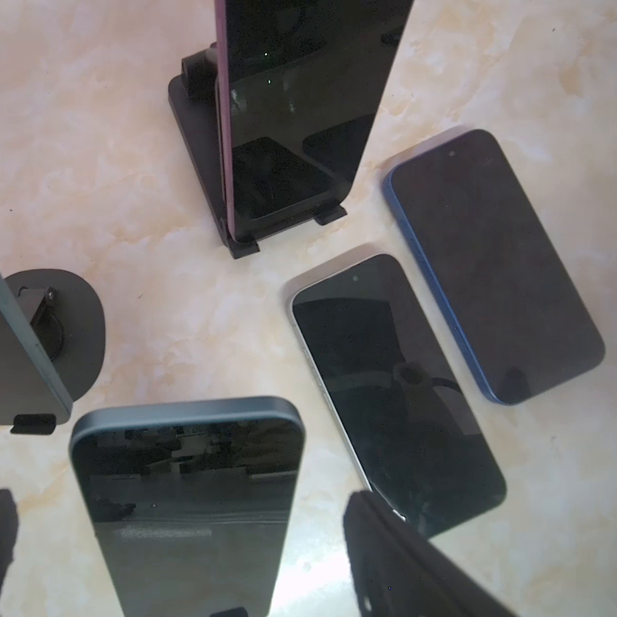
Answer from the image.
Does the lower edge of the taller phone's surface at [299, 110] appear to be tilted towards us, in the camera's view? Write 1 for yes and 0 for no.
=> 0
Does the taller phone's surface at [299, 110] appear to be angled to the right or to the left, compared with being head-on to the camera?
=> to the right
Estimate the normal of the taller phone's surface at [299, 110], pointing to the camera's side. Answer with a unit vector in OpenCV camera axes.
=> (0.46, 0.82, -0.34)
